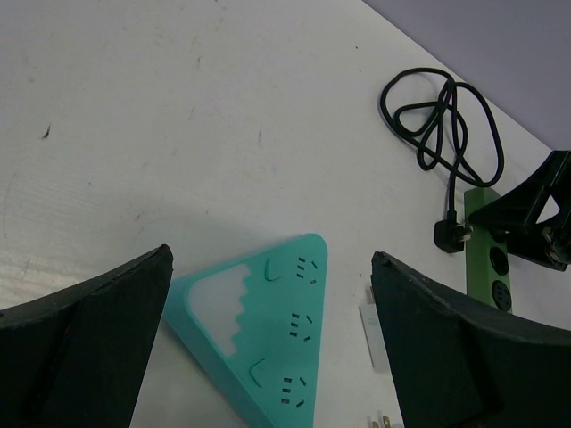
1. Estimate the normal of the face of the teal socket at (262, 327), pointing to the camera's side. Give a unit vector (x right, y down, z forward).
[0.68, -0.24, -0.69]
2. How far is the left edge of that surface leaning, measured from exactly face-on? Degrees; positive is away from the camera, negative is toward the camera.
-39
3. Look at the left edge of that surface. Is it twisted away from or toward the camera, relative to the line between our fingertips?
toward the camera
